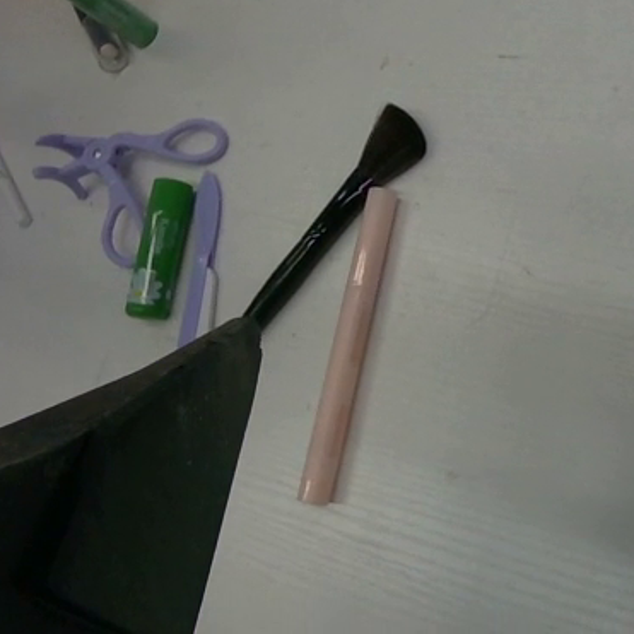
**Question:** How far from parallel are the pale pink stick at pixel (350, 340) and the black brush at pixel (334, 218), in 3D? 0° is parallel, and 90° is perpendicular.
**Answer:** 31°

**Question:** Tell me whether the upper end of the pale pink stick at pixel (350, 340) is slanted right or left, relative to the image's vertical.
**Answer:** Right

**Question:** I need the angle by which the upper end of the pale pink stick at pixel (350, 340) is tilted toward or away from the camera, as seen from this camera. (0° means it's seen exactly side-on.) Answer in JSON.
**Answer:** {"direction": "away", "degrees": 3}

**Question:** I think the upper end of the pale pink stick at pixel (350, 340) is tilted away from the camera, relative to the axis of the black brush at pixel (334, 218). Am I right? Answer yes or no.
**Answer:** Yes

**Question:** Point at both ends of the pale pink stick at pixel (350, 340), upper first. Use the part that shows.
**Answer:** (384, 188) and (315, 504)

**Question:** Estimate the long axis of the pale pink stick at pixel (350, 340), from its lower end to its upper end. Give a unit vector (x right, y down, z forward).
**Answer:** x=0.21, y=-0.98, z=0.07

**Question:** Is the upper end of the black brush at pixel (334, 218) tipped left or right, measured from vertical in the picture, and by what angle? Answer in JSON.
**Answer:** {"direction": "right", "degrees": 38}

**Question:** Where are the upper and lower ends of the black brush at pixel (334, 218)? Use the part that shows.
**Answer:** (414, 118) and (252, 322)

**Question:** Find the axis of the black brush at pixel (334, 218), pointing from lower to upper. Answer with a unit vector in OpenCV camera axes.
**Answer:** x=0.60, y=-0.77, z=-0.24

